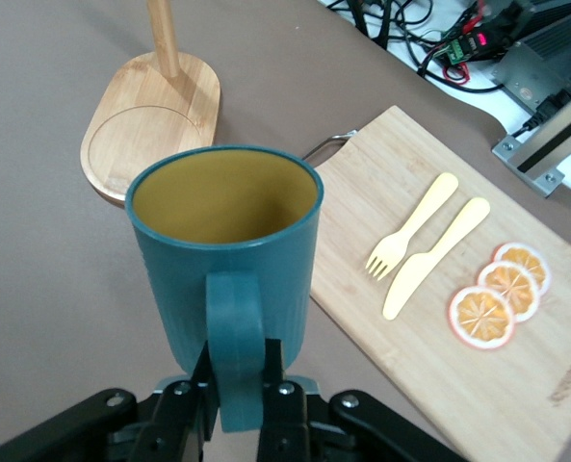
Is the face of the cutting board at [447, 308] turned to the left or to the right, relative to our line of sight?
right
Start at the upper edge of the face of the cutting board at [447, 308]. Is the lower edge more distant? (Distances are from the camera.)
no
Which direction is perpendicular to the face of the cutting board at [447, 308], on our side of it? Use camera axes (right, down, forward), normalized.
x=0.11, y=-0.41, z=-0.90
